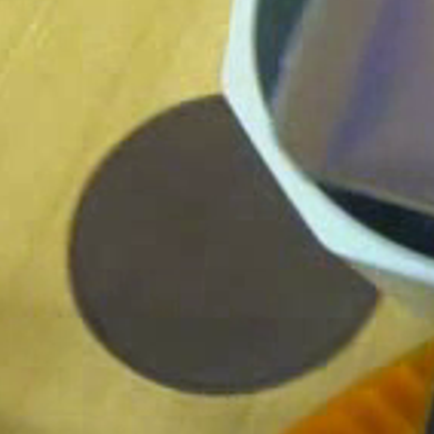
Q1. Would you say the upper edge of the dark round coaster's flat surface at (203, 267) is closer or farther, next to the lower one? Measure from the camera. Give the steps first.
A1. Normal (right, down, forward): x=-0.39, y=-0.30, z=-0.87
Result: Farther.

